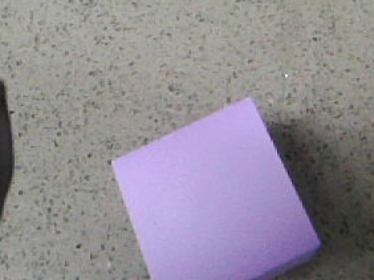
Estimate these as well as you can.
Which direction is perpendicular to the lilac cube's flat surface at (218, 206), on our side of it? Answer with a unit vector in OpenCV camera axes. (-0.10, -0.22, -0.97)
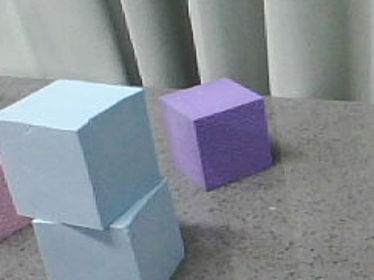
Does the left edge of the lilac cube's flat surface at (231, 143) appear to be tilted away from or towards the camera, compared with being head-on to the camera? towards
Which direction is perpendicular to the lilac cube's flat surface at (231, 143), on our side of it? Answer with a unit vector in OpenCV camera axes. (0.44, 0.31, -0.84)
